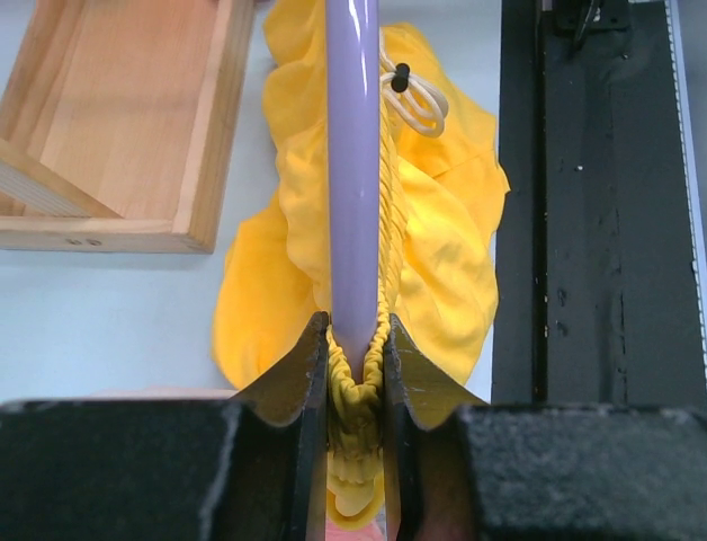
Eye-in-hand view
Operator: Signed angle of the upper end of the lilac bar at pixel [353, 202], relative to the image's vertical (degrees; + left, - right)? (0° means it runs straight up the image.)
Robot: -1
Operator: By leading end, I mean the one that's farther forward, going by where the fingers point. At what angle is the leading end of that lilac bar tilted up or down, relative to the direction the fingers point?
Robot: up by 51°
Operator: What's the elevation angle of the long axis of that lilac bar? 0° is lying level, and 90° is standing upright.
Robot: 28°
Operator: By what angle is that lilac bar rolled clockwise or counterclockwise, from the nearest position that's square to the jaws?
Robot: clockwise by 2°
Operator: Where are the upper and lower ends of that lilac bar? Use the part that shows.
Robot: [356, 0] and [351, 381]
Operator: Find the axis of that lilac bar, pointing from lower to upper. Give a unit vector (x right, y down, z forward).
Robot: (0.01, -0.98, -0.19)
